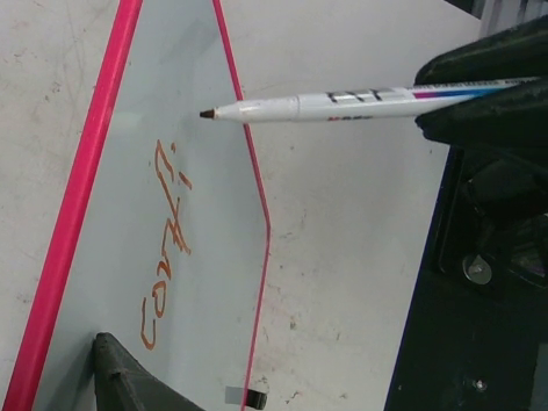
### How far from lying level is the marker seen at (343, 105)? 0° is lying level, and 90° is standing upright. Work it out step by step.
Ends: right (534, 86); left (200, 117)
Axis, left to right (right, down, forward): x=0.98, y=-0.03, z=0.21
Up: x=0.52, y=-0.37, z=-0.77
Result: 21 deg

